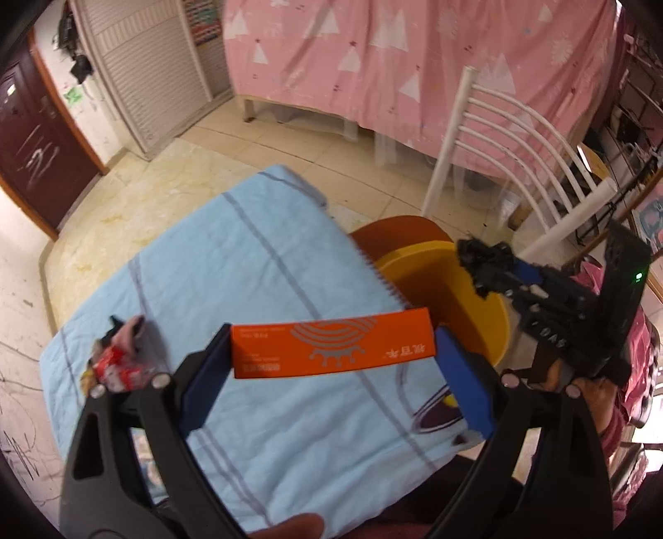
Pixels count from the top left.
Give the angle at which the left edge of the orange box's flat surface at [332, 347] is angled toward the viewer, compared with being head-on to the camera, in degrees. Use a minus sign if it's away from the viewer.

4

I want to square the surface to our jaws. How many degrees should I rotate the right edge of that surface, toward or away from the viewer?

turn it 4° toward the viewer

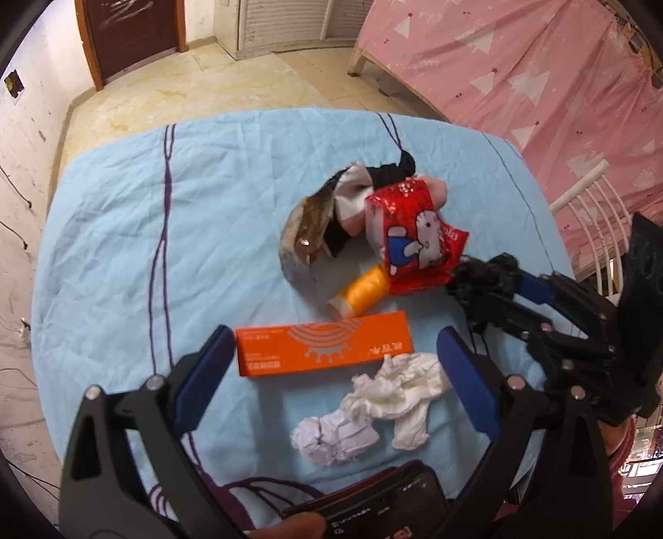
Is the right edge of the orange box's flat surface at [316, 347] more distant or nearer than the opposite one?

more distant

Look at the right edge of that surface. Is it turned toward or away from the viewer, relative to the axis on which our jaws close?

away

